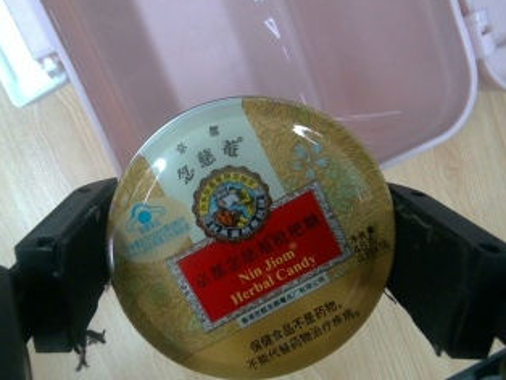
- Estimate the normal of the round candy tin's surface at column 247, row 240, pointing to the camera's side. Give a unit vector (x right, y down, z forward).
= (0.17, 0.14, -0.98)
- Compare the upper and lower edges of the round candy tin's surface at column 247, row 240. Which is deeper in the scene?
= lower
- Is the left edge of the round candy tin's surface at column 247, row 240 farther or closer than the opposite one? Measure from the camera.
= closer
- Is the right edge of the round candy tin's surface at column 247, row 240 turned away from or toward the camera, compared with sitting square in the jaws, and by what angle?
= away by 2°
